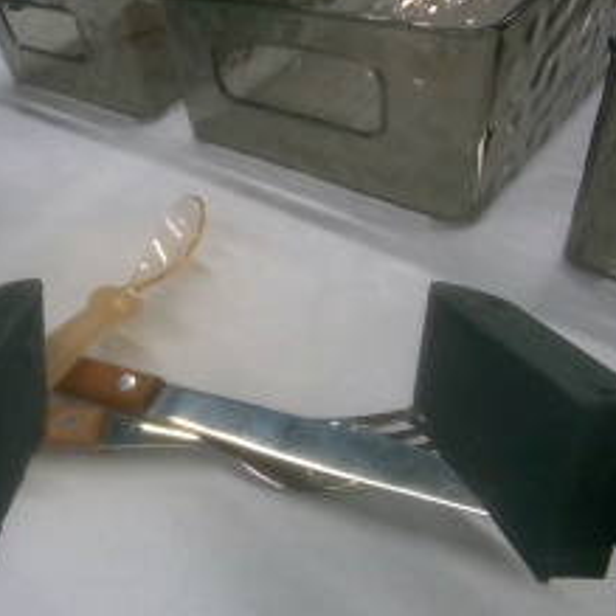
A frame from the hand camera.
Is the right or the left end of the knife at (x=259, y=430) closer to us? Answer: the right end
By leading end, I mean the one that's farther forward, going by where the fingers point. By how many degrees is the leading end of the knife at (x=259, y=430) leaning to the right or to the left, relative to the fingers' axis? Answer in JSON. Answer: {"direction": "left", "degrees": 63}
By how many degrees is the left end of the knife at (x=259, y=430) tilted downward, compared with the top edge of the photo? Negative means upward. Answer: -16
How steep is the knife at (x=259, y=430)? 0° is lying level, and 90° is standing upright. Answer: 3 deg
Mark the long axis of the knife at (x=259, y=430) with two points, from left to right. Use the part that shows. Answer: (x=59, y=374) and (x=485, y=493)
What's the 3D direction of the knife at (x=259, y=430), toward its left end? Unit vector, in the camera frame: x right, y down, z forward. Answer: [-0.96, -0.18, 0.21]
